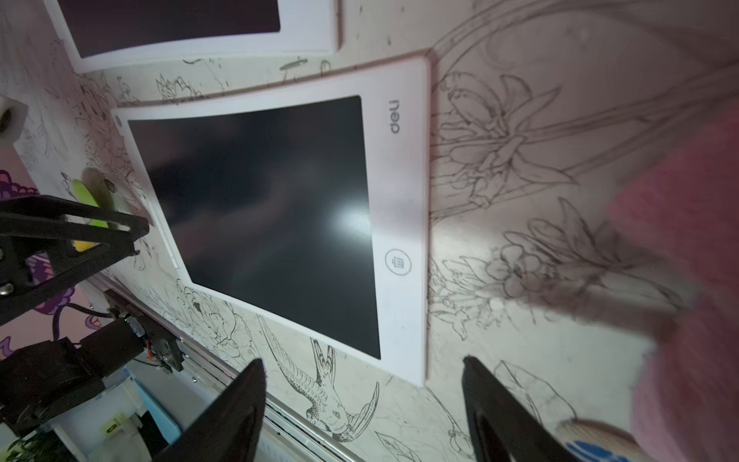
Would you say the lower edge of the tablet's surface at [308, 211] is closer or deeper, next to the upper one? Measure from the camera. deeper
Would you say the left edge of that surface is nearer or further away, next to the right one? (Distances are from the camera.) further away
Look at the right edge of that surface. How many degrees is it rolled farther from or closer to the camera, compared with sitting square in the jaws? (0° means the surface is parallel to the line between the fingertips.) closer by 28 deg
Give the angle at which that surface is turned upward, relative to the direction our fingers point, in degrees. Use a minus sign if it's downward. -1
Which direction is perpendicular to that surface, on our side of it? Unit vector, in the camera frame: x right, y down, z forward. [-0.45, 0.41, -0.79]
